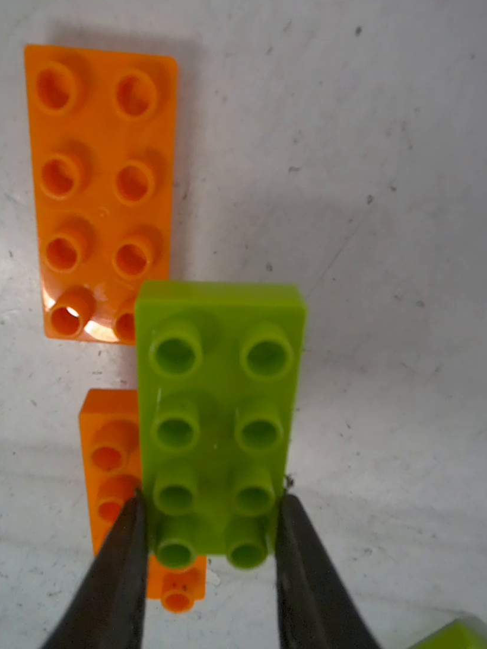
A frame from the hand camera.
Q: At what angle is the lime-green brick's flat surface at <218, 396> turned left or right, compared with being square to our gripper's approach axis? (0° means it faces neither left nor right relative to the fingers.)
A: Right by 1°
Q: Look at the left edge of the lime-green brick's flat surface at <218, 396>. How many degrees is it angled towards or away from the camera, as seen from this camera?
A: Towards by 1°
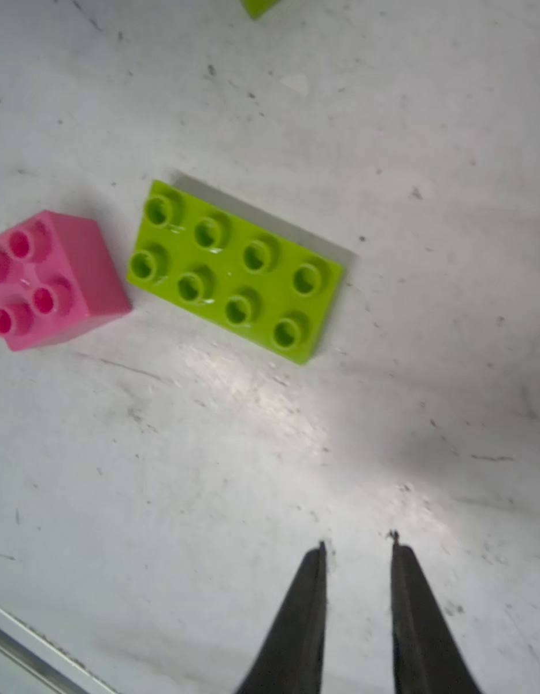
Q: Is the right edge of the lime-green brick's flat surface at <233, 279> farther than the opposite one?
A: No
